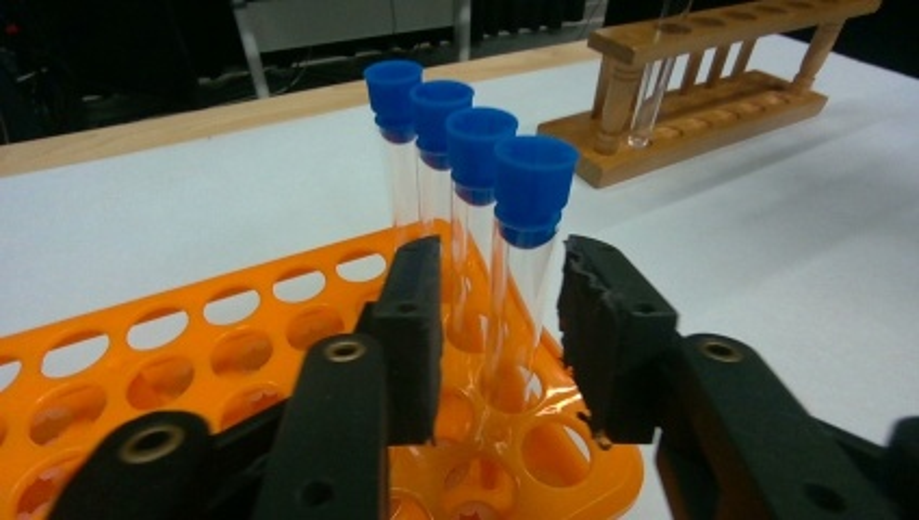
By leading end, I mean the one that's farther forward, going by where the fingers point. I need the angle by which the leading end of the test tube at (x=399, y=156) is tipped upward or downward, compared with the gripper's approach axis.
61 degrees down
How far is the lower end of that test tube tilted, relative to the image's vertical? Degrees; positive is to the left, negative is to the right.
-6
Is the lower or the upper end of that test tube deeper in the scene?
lower
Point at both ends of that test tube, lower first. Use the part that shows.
(x=409, y=244) and (x=388, y=61)
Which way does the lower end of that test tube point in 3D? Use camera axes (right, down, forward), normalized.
[0.00, 0.69, 0.72]
